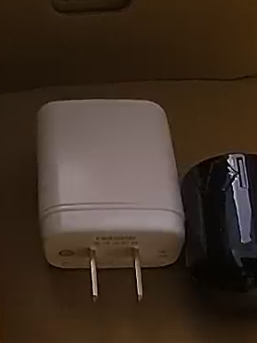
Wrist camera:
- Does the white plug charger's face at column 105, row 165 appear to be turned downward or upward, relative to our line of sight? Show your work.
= Normal (right, down, forward): [0.09, -0.56, -0.82]
Result: Upward
